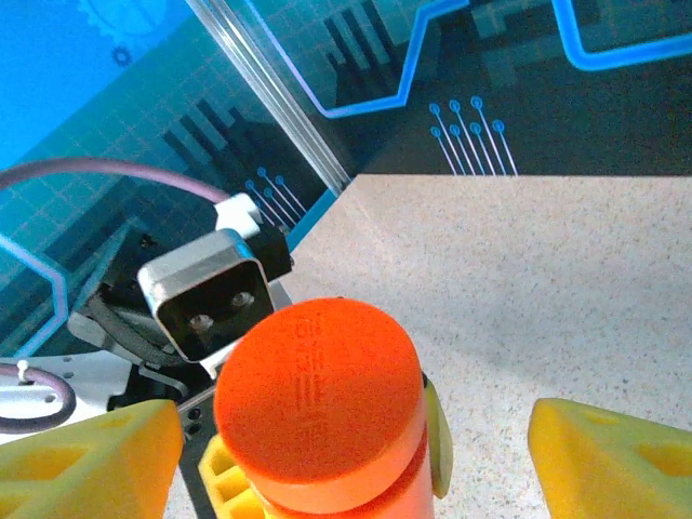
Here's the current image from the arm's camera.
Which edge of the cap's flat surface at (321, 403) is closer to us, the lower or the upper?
lower
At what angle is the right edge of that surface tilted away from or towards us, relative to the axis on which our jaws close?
6° towards
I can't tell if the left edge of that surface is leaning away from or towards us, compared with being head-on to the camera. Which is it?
away
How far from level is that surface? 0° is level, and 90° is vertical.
25°
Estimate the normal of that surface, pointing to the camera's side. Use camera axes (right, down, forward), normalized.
(-0.13, -0.76, -0.63)
